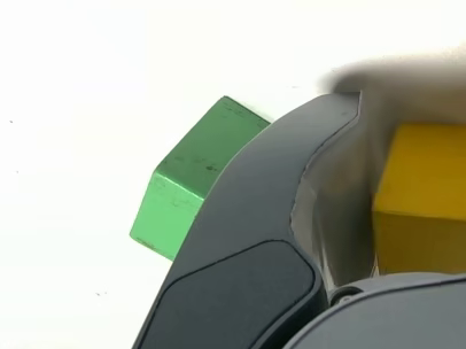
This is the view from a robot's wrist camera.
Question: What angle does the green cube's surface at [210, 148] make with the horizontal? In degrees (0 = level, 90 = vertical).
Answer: 84 degrees

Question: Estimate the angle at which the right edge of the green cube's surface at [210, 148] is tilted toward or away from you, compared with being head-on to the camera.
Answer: 8 degrees away

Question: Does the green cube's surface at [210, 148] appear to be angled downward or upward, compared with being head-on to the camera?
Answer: Up

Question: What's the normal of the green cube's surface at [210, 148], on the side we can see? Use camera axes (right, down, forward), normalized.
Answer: x=0.14, y=-0.56, z=-0.81

